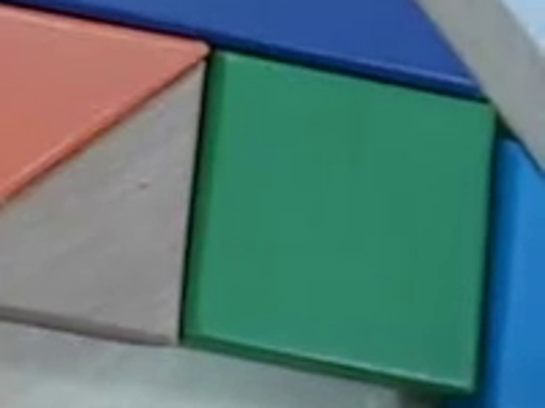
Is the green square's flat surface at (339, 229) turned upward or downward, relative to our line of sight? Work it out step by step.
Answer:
Normal (right, down, forward): x=0.48, y=-0.15, z=-0.86
Result: upward
